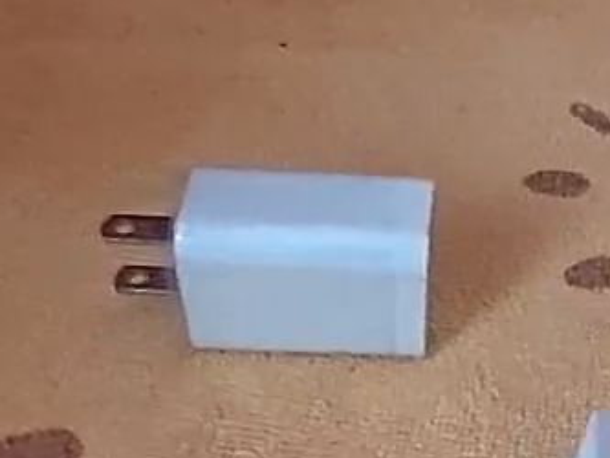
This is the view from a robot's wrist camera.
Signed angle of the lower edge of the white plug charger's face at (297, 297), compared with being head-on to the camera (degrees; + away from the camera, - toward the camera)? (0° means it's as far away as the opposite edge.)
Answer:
46
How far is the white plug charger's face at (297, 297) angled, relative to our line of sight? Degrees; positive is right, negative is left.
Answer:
-10
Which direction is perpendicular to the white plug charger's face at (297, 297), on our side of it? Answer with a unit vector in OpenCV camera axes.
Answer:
(-0.12, 0.67, -0.73)
